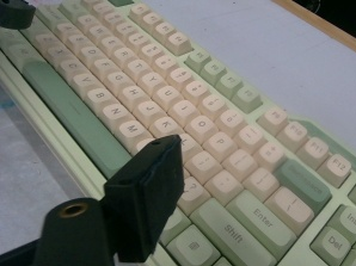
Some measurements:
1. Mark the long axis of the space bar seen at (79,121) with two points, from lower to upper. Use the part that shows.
(121,169) and (28,62)
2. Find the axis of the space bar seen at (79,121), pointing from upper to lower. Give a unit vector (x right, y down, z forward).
(0.61, 0.61, -0.51)
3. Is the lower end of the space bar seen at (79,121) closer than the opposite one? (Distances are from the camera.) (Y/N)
Y
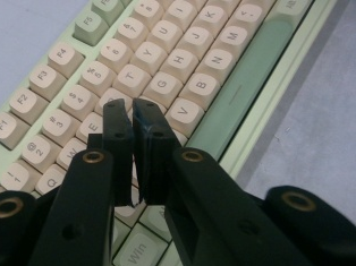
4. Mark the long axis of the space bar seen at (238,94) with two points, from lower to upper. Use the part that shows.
(200,153) and (284,21)
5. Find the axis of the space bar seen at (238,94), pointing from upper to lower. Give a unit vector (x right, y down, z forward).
(-0.51, 0.79, -0.33)
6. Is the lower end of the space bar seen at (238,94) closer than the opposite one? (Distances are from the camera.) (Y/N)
Y
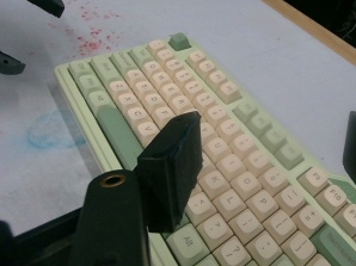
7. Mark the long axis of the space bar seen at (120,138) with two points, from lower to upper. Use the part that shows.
(137,166) and (103,107)
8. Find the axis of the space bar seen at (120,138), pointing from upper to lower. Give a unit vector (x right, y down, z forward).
(0.48, 0.67, -0.57)
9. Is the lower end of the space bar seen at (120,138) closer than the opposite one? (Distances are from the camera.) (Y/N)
Y
